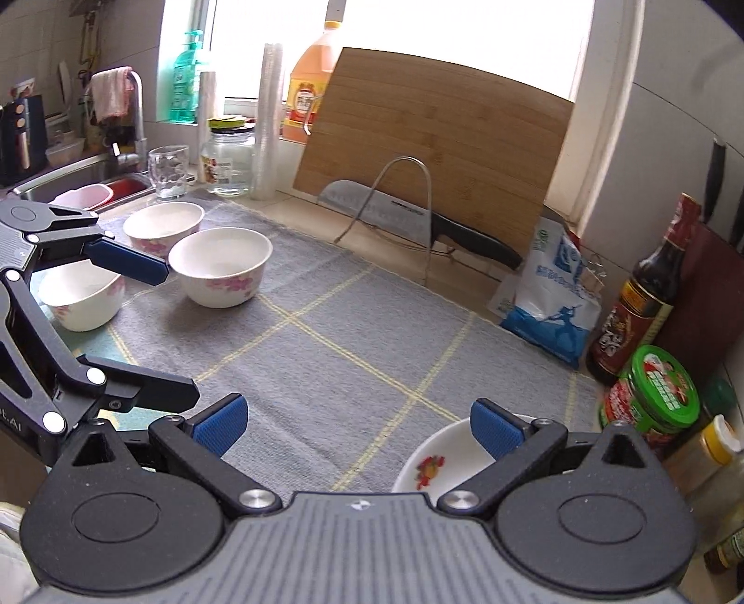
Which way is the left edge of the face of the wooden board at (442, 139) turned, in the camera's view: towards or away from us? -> Away from us.
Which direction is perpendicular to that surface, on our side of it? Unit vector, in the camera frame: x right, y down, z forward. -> x=-0.38, y=0.17, z=-0.91
